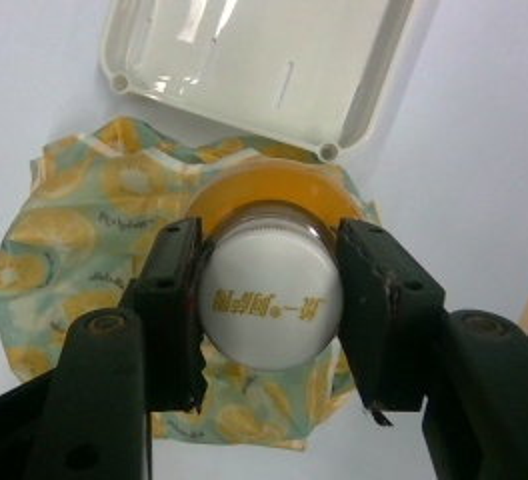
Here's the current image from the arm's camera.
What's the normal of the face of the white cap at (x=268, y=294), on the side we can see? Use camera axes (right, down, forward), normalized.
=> x=0.03, y=0.20, z=-0.98
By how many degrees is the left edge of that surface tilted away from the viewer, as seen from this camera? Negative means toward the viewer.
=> -2
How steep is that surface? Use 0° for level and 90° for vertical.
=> 6°
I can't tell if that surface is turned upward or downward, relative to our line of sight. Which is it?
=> Down
